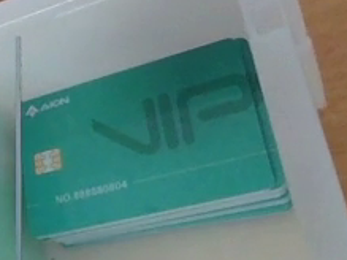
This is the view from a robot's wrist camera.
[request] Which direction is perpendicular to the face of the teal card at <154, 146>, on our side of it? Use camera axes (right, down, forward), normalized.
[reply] (-0.26, -0.26, -0.93)
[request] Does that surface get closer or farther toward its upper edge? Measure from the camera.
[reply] Farther.
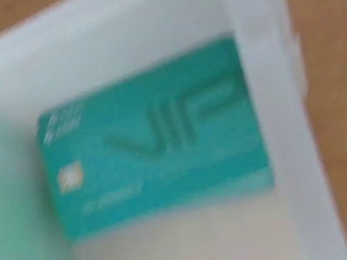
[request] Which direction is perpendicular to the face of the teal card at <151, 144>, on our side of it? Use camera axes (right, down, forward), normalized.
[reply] (-0.26, -0.18, -0.95)
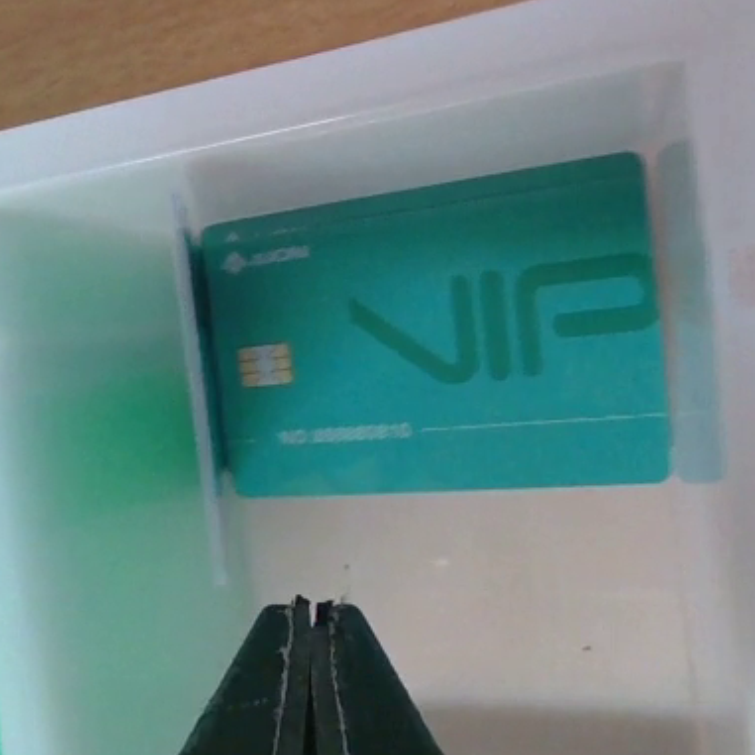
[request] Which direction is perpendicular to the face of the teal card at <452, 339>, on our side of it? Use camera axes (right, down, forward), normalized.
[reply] (-0.27, 0.11, -0.96)
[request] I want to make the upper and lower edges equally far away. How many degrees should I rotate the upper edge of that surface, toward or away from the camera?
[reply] Turn it 4° away from the camera.
